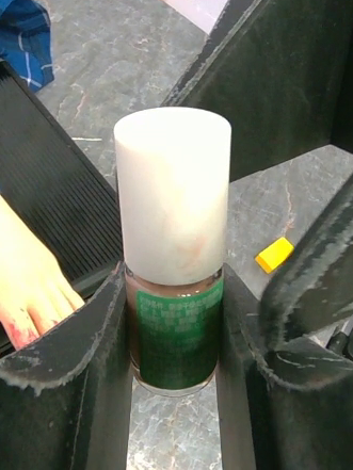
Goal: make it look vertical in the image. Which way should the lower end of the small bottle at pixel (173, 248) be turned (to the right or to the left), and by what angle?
Turn it left by 1°.
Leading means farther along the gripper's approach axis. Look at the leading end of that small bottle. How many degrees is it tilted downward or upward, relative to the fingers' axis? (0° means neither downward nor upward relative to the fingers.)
Up by 71°.
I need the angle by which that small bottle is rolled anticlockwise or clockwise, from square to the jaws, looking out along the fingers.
0°.
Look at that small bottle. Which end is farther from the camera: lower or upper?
Lower.
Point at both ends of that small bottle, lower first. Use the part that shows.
(176, 395) and (171, 107)
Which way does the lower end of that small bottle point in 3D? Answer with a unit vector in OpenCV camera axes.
x=0.01, y=0.83, z=0.55
